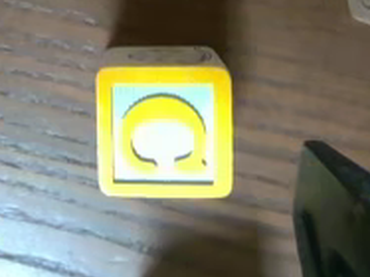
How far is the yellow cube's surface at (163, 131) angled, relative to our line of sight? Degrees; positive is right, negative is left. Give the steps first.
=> Normal (right, down, forward): [0.04, 0.31, -0.95]
Result: 1
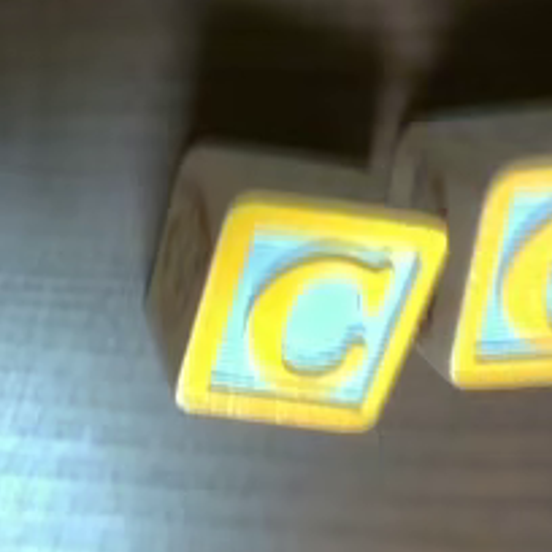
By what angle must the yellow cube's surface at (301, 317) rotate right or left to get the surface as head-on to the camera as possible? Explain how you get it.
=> Normal (right, down, forward): [0.25, 0.36, -0.90]
Result: Turn it 17 degrees left.
